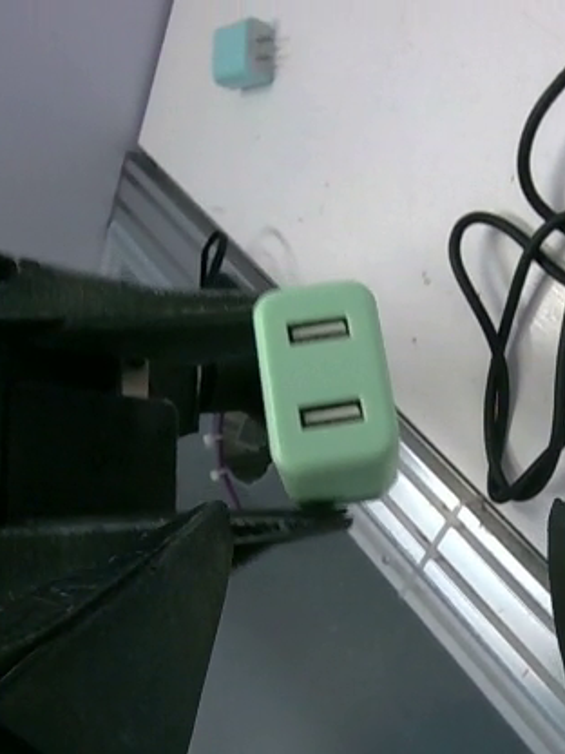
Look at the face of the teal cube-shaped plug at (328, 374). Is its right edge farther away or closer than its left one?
closer

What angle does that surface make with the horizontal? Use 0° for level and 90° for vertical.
45 degrees

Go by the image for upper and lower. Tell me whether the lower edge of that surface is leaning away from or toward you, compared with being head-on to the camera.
toward

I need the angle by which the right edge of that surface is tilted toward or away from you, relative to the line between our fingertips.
1 degree toward

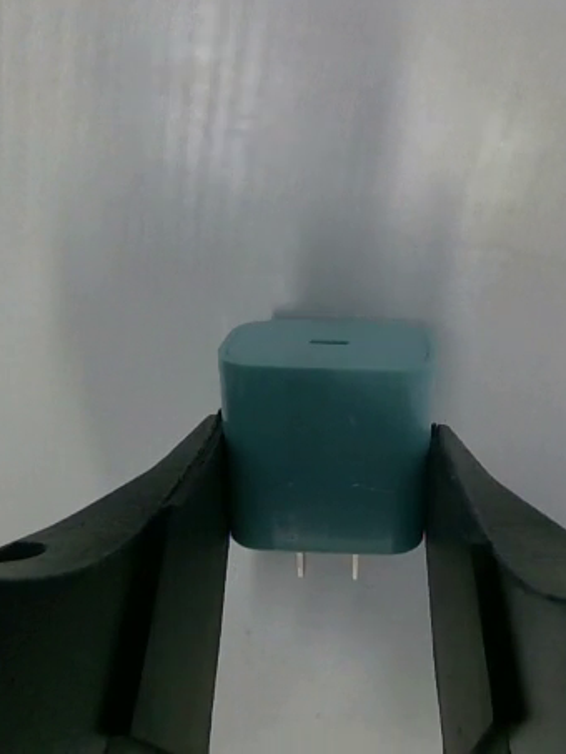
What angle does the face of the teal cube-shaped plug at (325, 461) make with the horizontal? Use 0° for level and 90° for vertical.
3 degrees

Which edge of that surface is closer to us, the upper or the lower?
upper

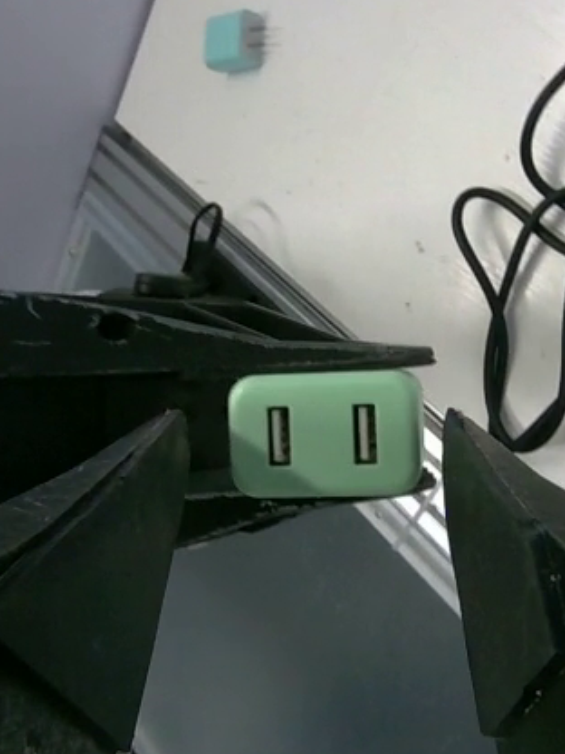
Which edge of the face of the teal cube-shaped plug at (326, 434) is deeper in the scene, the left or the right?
left

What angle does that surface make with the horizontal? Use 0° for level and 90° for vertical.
27 degrees

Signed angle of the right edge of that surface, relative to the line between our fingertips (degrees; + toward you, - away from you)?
12

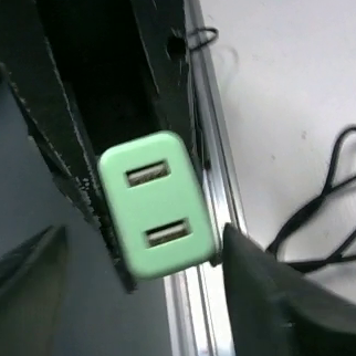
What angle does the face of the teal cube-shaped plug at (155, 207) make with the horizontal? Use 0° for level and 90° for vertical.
26 degrees

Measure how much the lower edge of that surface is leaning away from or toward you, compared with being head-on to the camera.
3 degrees toward

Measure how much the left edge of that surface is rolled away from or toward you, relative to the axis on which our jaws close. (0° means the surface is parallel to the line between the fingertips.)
8 degrees away

